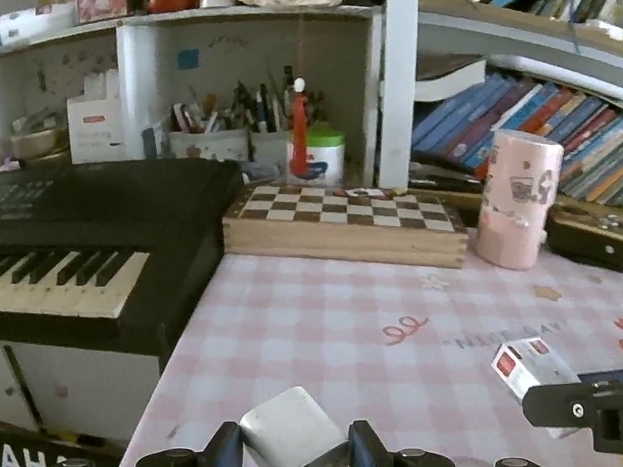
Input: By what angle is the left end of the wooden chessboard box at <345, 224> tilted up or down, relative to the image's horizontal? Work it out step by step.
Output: Ends: left <223, 217>; right <467, 236>
Result: up by 5 degrees
